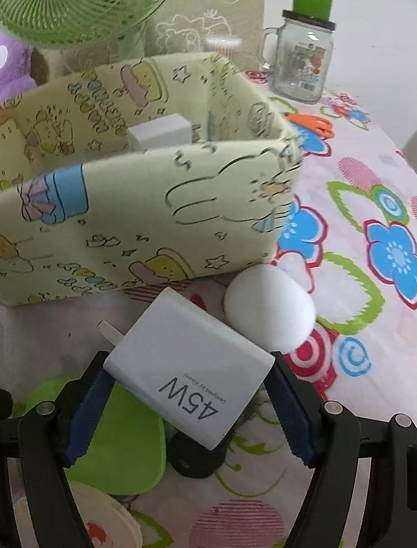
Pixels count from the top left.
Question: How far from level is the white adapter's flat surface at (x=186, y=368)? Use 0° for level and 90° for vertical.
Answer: 2 degrees

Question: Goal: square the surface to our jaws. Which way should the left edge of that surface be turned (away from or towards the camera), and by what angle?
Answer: turn it towards the camera by 1 degree

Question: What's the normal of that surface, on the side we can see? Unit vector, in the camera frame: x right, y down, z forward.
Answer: (0.05, -0.45, -0.89)

